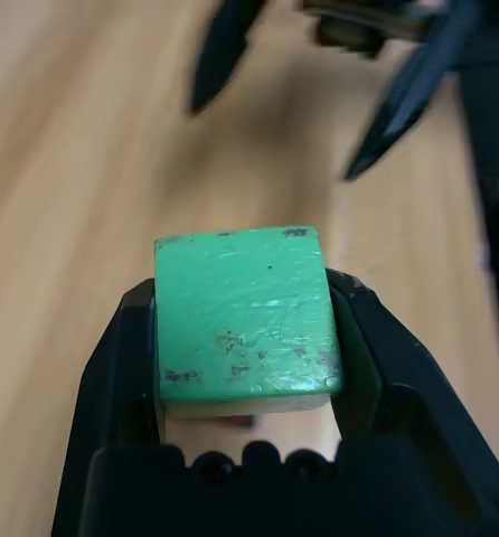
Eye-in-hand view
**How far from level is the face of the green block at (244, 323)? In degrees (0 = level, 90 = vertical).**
5 deg.

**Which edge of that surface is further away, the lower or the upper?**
Upper.

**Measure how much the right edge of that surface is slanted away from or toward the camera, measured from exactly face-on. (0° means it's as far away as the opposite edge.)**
Away by 2 deg.

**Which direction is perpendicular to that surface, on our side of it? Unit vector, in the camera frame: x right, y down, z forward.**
x=0.04, y=-0.47, z=-0.88

